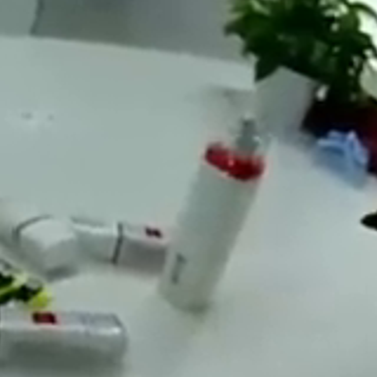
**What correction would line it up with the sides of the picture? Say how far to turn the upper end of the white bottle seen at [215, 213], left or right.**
Turn it left by 22 degrees.

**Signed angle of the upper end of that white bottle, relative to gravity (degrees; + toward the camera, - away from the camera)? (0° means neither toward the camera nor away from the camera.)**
-4

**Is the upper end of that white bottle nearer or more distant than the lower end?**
Nearer.

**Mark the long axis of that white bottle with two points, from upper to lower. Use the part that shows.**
[251, 118] and [176, 306]

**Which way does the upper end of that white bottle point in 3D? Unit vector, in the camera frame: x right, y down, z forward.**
[0.33, -0.89, -0.32]

